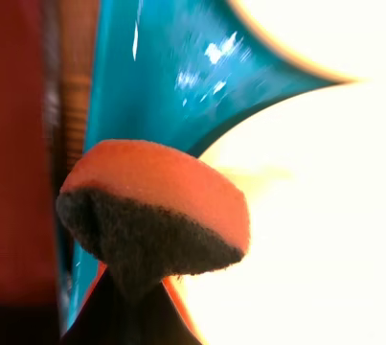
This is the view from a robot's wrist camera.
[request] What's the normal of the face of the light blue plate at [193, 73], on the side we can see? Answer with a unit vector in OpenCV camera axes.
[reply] x=0.09, y=0.23, z=-0.97
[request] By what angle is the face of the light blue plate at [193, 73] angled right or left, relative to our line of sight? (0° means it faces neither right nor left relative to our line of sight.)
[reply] 5 degrees right
